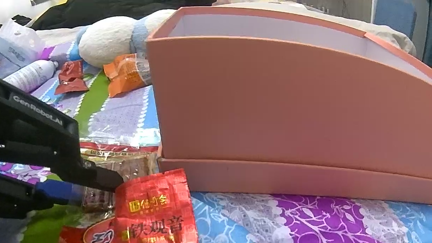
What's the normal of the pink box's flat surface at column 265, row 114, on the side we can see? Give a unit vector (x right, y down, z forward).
x=0.01, y=0.46, z=-0.89
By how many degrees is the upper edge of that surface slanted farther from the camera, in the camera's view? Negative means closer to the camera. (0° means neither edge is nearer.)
-26
